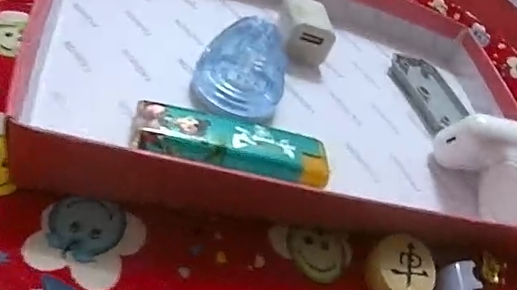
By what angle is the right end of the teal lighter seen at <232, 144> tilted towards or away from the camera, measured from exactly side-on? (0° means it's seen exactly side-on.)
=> 16 degrees away from the camera
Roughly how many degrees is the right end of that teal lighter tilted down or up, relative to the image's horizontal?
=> 12 degrees down
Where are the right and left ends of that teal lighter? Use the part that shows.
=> <330, 167> and <133, 123>
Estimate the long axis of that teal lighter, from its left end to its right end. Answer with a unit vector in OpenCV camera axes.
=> x=0.93, y=0.20, z=0.31
